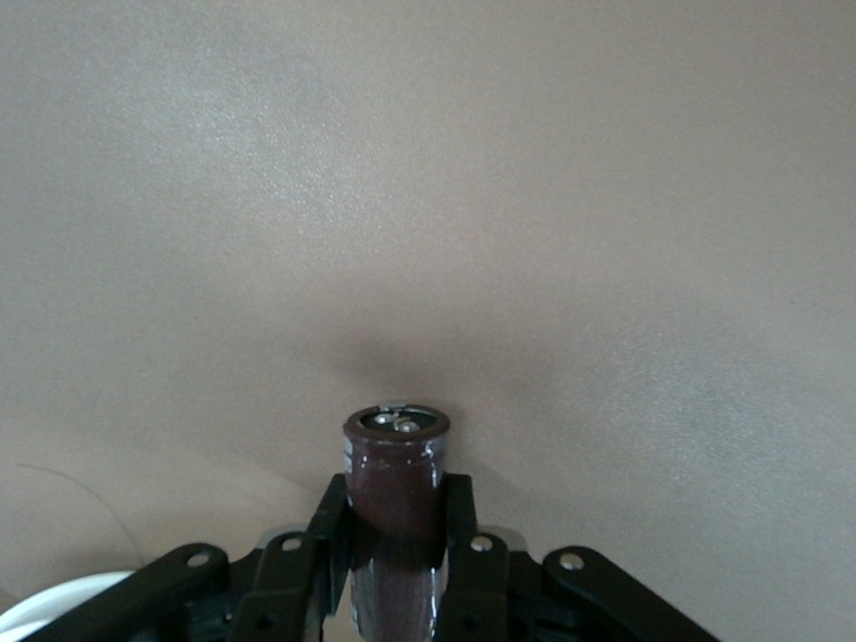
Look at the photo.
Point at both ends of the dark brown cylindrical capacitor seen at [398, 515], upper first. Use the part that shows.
[398, 404] and [397, 641]
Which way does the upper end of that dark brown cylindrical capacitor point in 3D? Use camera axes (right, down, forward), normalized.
[0.01, -1.00, -0.09]
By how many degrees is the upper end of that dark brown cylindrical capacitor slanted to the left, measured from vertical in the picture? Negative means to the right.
0
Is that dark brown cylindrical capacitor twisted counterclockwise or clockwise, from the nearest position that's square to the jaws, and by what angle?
2° clockwise
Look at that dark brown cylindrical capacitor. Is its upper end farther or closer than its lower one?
Closer
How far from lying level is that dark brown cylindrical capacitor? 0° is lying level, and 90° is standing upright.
2°
